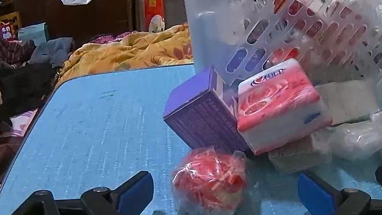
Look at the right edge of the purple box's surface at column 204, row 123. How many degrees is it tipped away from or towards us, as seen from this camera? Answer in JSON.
{"direction": "towards", "degrees": 11}
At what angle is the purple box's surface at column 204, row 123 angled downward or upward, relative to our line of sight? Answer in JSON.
{"direction": "down", "degrees": 31}
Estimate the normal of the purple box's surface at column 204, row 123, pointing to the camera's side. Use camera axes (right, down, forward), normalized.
x=-0.20, y=0.45, z=-0.87
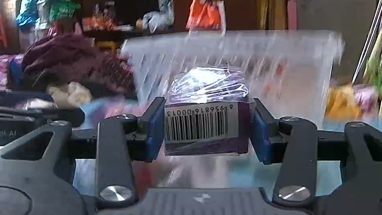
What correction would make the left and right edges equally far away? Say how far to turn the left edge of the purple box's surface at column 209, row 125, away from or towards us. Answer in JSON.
{"turn": "towards", "degrees": 6}
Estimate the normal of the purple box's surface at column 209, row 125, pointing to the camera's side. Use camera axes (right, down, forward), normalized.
x=-0.16, y=0.11, z=-0.98
